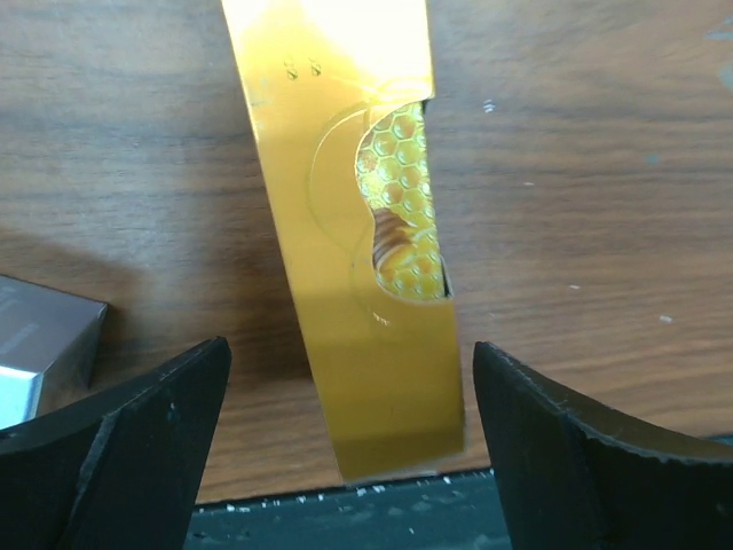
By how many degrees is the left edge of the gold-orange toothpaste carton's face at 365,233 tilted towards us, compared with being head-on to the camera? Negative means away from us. 7
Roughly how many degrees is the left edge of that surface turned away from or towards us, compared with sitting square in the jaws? towards us by 7 degrees
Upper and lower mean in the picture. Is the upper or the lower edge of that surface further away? the lower edge
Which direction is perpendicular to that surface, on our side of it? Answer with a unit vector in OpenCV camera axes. (0.12, 0.33, -0.94)
